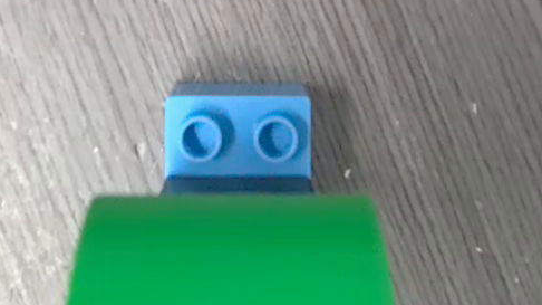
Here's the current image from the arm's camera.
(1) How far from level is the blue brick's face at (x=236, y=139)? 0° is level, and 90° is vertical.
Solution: 6 degrees
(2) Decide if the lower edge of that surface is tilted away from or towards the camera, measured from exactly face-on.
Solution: away
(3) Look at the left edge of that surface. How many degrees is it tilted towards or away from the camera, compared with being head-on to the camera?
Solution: 2 degrees away
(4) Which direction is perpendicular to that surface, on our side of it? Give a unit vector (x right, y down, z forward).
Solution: [0.00, 0.35, -0.94]
